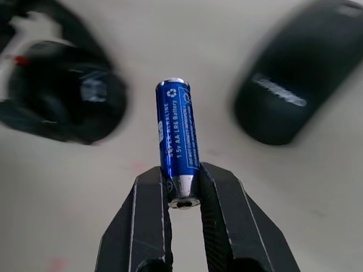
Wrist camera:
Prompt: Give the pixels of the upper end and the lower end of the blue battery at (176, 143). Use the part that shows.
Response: (171, 78) and (182, 207)

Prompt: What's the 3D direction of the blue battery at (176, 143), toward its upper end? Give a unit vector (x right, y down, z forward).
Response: [-0.08, -0.83, 0.55]

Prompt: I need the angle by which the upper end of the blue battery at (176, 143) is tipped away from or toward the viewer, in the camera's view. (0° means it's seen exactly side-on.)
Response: away by 33°

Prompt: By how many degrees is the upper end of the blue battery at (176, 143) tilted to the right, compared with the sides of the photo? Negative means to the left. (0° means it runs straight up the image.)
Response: -5

